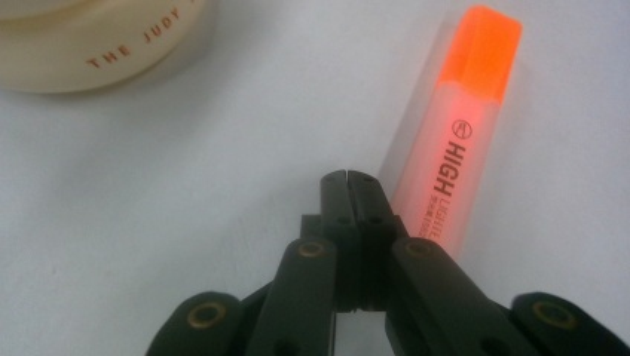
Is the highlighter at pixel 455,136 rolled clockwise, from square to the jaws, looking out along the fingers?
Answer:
Yes
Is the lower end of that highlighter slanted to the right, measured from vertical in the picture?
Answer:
No
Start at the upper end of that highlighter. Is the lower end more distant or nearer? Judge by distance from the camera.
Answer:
Nearer
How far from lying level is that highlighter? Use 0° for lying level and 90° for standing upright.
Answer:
5 degrees
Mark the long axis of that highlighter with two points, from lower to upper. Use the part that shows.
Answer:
421,245 and 496,7
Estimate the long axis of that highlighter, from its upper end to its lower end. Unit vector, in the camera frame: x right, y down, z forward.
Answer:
(-0.36, 0.91, -0.18)
